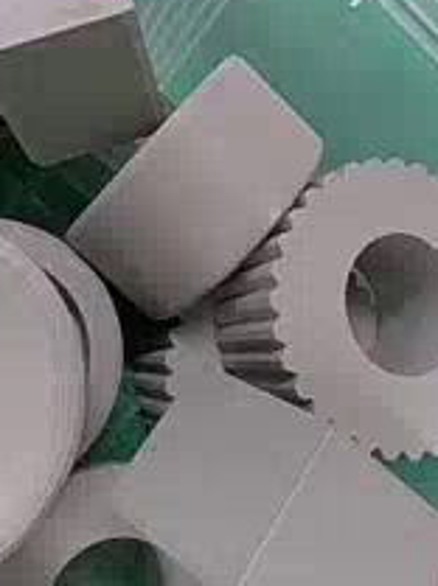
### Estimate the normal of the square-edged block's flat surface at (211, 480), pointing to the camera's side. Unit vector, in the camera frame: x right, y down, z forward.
x=-0.46, y=-0.63, z=-0.63

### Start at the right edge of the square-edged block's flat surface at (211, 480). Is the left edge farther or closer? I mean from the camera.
Farther

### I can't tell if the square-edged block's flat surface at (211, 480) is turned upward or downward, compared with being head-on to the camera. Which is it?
Upward

